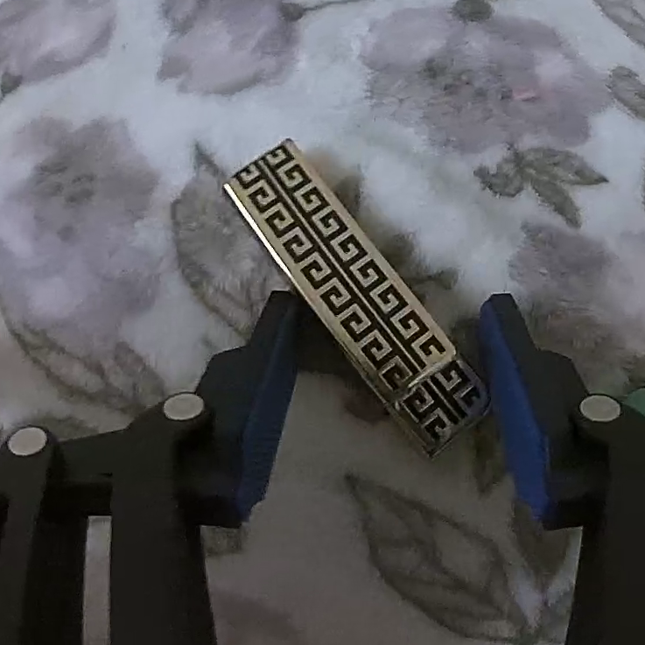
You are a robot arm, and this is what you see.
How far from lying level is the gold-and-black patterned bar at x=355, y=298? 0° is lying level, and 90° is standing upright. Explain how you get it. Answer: Ends: upper x=251, y=160; lower x=464, y=430
Axis, lower to upper (right, down, forward): (-0.60, -0.79, 0.11)
Up: (-0.05, -0.16, -0.98)
Result: 3°
